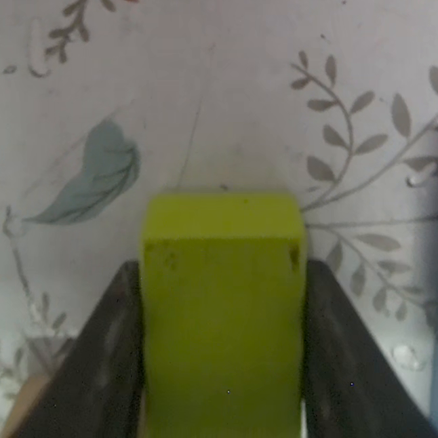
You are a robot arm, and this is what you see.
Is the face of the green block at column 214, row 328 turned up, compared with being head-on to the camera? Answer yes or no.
no
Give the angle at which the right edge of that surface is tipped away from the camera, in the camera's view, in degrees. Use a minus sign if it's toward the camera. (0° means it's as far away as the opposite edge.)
0
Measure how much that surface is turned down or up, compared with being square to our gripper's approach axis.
up by 20°
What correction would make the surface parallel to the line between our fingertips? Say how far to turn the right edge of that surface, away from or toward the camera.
turn it toward the camera by 1°
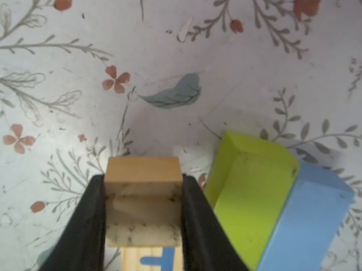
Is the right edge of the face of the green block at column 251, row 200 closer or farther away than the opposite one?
farther away
